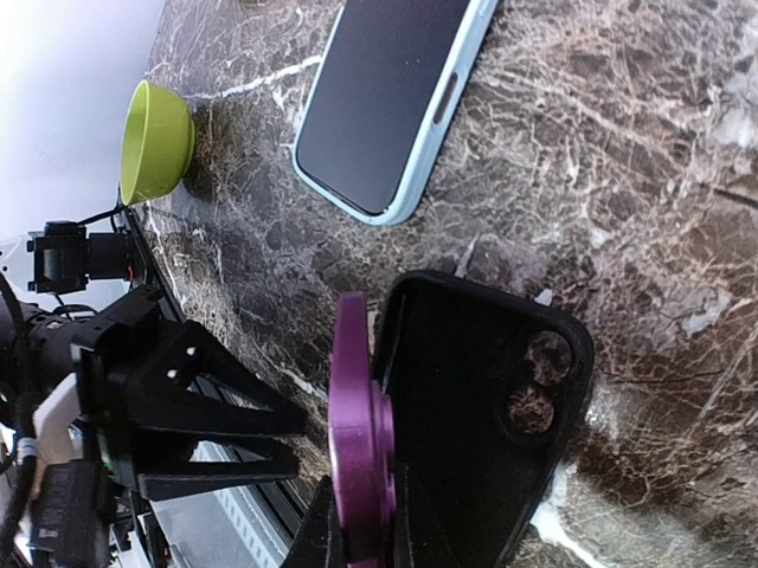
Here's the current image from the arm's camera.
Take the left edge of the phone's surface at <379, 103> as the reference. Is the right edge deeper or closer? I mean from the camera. closer
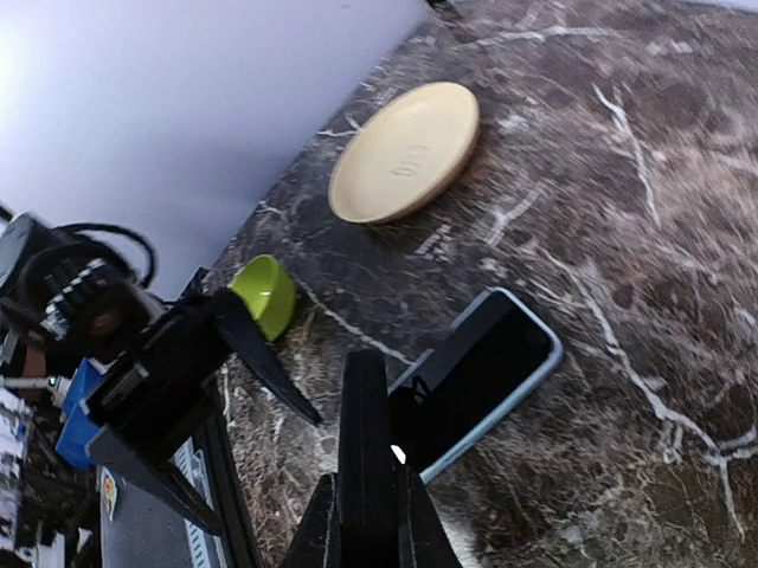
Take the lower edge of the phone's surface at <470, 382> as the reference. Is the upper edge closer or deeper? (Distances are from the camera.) deeper
